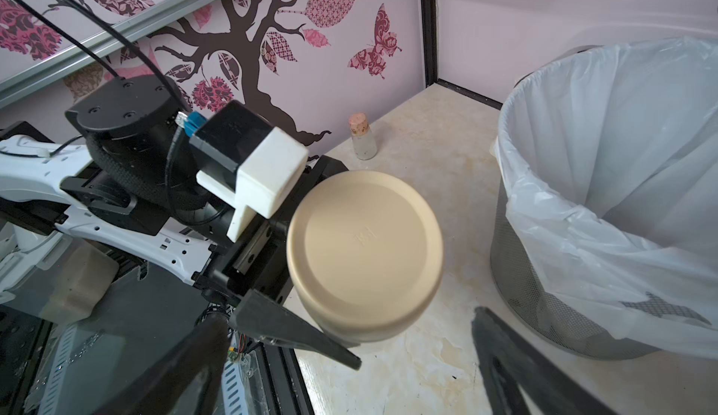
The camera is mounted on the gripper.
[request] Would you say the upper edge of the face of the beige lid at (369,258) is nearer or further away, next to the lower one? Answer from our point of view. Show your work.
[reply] Normal (right, down, forward): (0.05, -0.46, -0.89)
Result: Further away.
